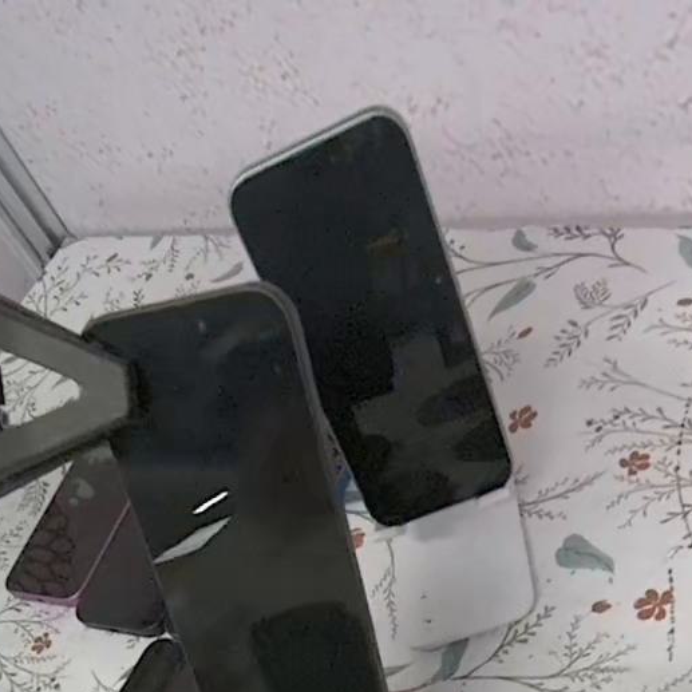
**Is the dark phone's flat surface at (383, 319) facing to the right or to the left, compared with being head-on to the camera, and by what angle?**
to the left by 1°

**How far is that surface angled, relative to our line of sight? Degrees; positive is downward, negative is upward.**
22

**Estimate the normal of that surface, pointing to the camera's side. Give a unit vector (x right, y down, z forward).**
(-0.05, 0.40, -0.91)

